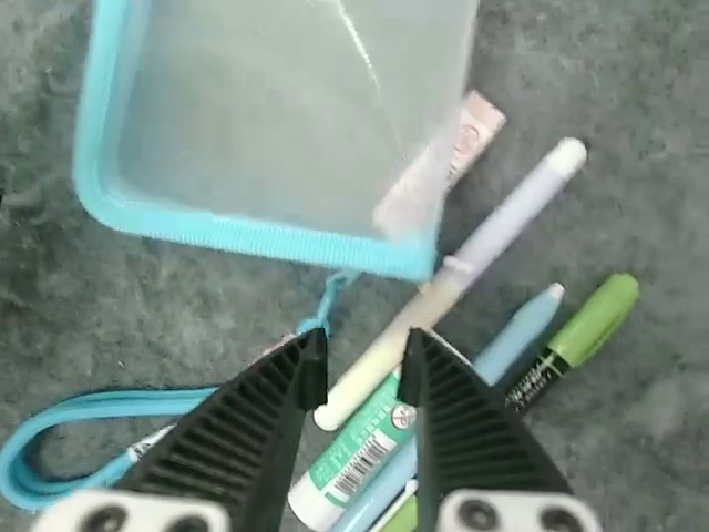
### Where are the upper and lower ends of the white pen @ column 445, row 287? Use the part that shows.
column 582, row 142 and column 317, row 423

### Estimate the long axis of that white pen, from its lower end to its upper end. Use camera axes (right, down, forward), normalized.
x=0.69, y=-0.73, z=-0.01

